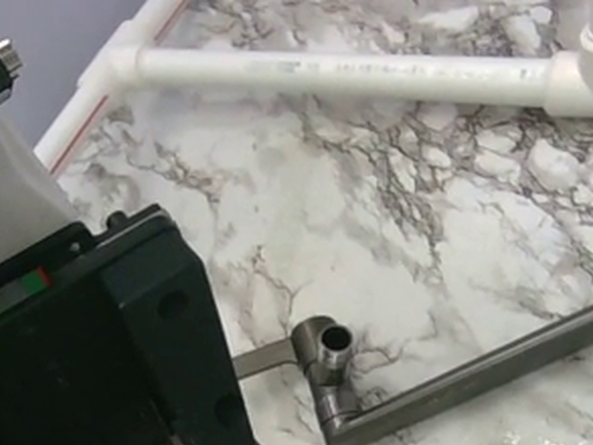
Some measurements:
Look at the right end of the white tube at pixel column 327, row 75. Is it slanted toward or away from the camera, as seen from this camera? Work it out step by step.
Ends: right column 547, row 86; left column 112, row 66
Axis, left to right (right, down, forward): (0.86, 0.13, -0.50)
Result: Toward.

